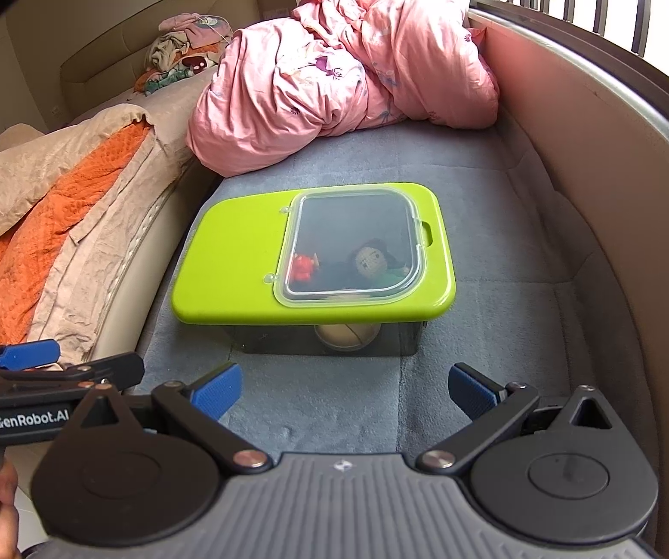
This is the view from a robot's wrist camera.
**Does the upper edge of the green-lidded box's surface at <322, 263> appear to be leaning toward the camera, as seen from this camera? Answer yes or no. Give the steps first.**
Normal (right, down, forward): x=-0.14, y=-0.58, z=-0.80
Result: No.

